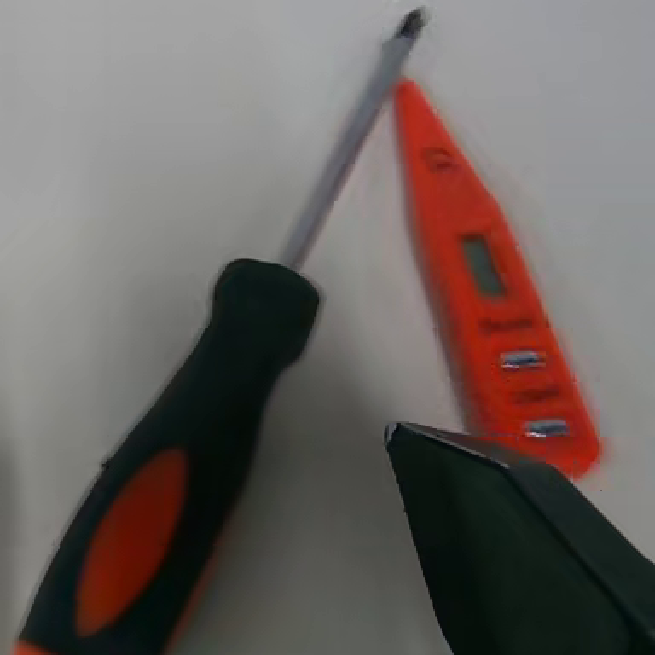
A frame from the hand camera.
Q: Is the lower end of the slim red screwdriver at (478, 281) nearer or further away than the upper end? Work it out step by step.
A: Ends: lower (552, 484); upper (403, 79)
Axis, upper to lower (right, down, forward): (0.20, 0.84, -0.50)
Result: Nearer
